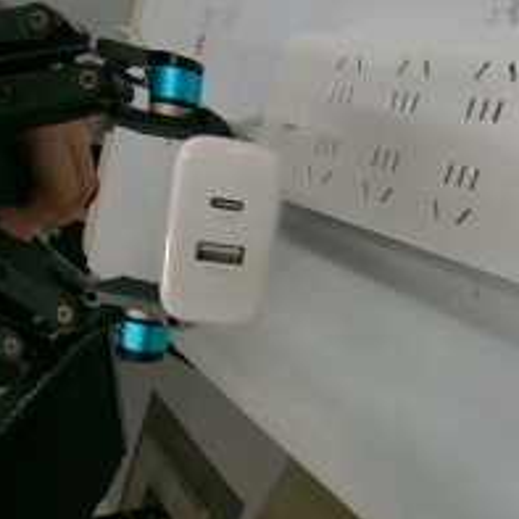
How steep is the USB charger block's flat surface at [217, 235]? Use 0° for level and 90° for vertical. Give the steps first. Normal (right, down, forward): x=0.11, y=0.15, z=-0.98
Up: x=-0.81, y=-0.15, z=-0.57
Result: 63 deg
